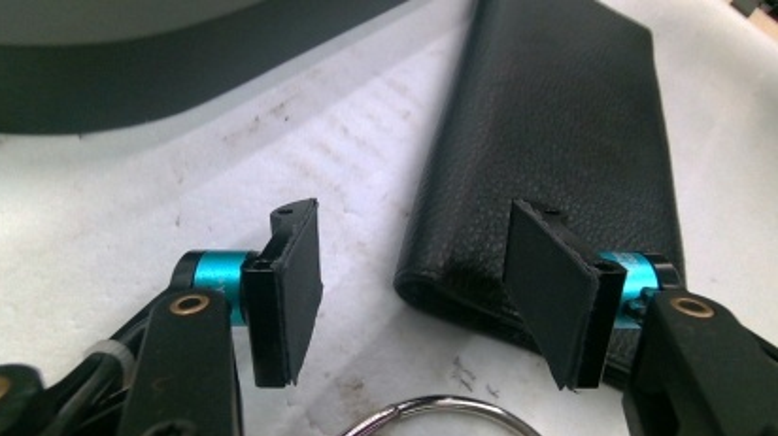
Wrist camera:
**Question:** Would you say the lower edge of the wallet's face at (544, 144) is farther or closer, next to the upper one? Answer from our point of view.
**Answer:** closer

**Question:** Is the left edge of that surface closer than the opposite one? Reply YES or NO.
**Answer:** YES

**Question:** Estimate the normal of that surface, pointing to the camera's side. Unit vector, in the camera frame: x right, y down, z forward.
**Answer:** (0.32, -0.45, -0.84)

